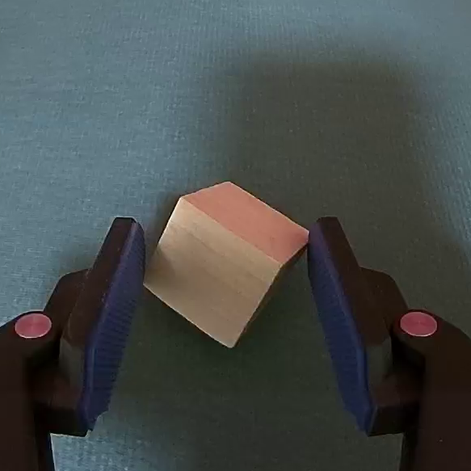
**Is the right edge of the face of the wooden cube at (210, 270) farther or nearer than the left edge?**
Nearer.

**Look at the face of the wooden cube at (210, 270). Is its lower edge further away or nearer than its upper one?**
Further away.

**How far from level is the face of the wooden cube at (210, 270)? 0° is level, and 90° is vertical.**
49 degrees.

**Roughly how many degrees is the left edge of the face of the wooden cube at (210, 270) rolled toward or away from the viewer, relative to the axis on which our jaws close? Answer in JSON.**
{"direction": "away", "degrees": 24}

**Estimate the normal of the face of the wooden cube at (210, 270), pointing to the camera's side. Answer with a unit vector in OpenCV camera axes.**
x=-0.39, y=0.23, z=-0.89

